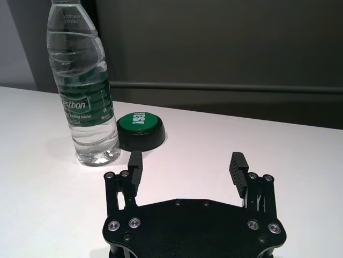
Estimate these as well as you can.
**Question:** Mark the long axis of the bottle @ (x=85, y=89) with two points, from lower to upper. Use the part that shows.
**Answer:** (x=101, y=165) and (x=66, y=0)

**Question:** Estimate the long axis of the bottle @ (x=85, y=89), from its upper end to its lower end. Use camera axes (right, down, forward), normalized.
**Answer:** x=0.01, y=0.88, z=0.48

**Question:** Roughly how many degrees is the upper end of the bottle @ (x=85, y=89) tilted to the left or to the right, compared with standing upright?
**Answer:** 0°

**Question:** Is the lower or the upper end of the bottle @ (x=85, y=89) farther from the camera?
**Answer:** The lower end

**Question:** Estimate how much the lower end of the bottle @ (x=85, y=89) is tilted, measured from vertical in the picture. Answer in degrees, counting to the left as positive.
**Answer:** -12

